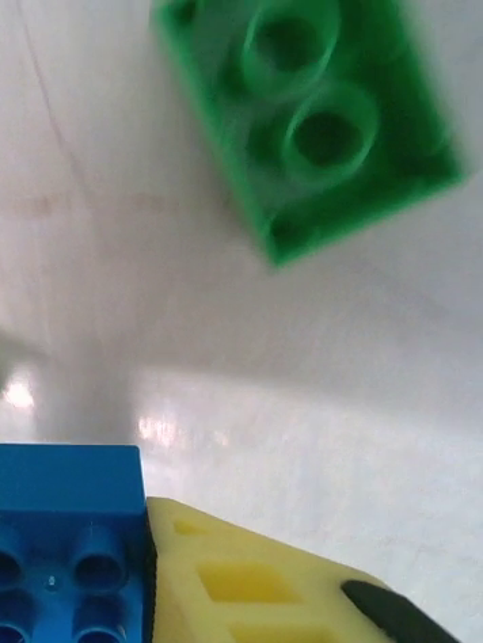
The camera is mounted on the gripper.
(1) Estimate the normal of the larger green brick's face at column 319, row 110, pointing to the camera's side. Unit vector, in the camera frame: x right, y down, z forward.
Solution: (0.13, 0.31, -0.94)
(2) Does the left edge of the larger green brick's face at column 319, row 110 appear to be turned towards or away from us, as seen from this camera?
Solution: towards us
